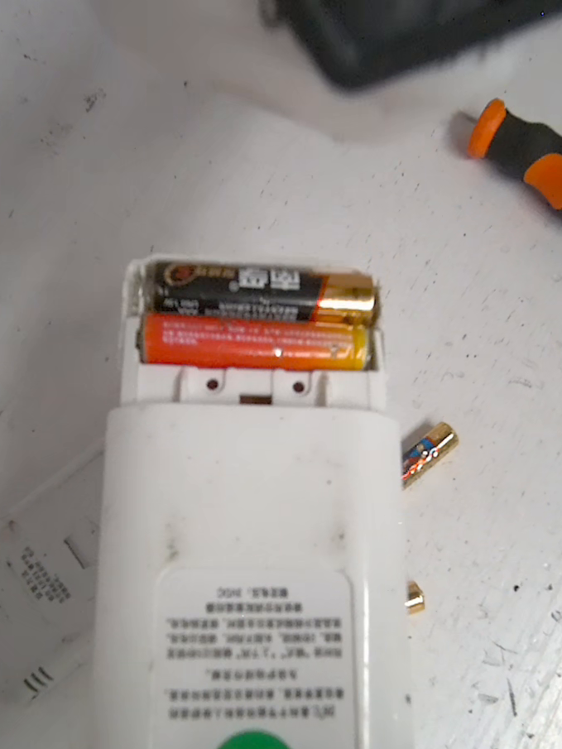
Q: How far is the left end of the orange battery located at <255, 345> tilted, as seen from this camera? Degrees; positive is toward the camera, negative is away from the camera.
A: 7
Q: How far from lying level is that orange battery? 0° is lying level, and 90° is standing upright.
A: 8°
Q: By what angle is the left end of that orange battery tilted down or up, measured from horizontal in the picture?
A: 4° up
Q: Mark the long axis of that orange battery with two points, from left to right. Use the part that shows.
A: <141, 337> and <369, 352>
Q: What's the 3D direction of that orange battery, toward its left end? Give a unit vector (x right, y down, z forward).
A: (-0.98, -0.06, -0.17)
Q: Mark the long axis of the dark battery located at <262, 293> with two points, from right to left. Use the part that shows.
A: <378, 299> and <146, 287>
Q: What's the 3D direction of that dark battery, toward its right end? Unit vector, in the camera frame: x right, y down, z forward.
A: (0.99, 0.04, 0.12)
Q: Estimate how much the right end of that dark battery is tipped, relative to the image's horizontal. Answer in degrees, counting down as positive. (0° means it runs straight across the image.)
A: 3
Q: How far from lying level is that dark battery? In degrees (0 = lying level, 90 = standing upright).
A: 5°
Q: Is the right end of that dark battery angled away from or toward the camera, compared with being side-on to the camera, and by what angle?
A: 5° away
